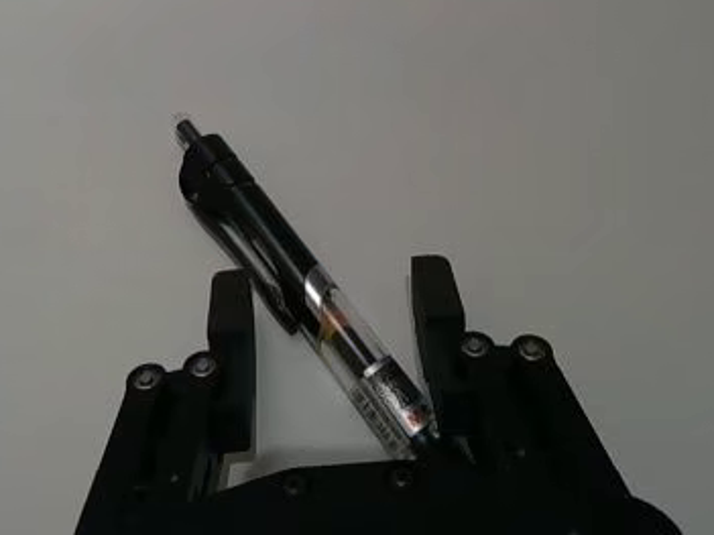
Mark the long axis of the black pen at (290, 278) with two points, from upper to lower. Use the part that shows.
(167, 126) and (425, 445)
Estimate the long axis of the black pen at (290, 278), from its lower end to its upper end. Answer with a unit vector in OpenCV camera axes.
(-0.65, -0.73, 0.22)
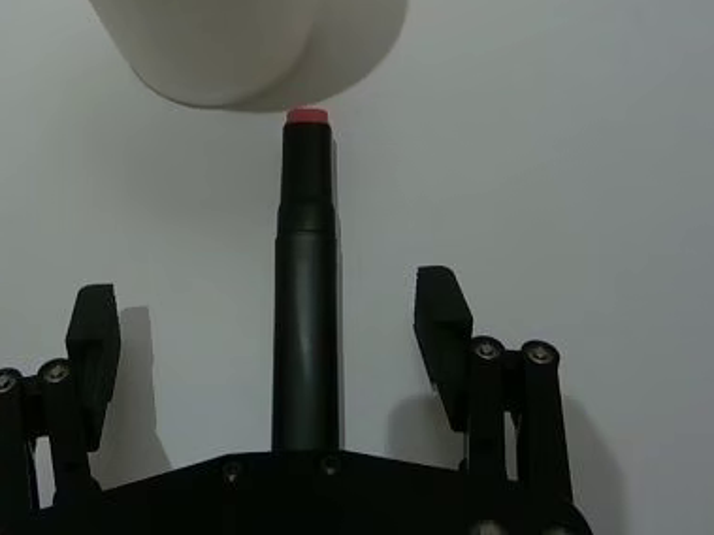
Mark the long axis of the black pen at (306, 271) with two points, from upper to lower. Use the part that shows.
(308, 108) and (304, 450)
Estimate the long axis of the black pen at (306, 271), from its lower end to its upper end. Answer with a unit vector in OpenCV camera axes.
(0.00, -0.97, 0.26)
